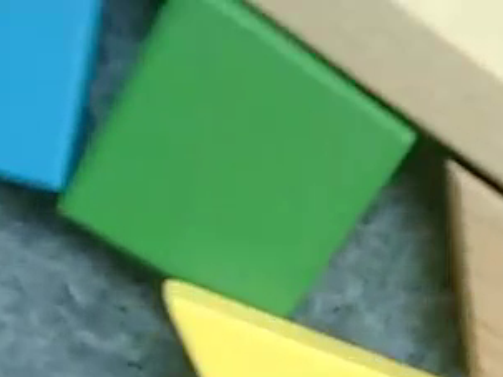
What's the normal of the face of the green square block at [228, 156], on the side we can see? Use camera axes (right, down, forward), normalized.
[-0.02, 0.12, -0.99]
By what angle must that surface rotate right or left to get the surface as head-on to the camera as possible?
turn it right by 3°
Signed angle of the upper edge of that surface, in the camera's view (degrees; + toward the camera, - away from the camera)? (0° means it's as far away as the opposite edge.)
5
